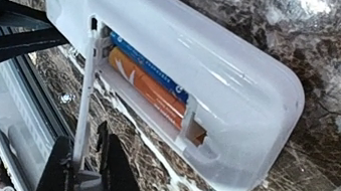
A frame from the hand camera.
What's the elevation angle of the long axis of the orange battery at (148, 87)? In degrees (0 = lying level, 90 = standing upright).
0 degrees
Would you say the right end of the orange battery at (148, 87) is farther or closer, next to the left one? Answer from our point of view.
closer
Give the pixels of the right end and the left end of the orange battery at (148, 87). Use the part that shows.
(186, 121) and (109, 52)
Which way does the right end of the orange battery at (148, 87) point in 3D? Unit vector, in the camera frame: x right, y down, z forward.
x=0.67, y=0.59, z=-0.46
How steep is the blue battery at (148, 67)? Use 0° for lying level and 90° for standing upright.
0 degrees
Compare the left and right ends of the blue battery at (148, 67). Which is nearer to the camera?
right
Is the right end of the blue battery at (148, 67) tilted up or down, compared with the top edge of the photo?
down
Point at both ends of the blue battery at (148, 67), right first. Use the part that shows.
(188, 100) and (109, 34)
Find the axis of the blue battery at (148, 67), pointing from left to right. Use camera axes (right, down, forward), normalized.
x=0.67, y=0.58, z=-0.47
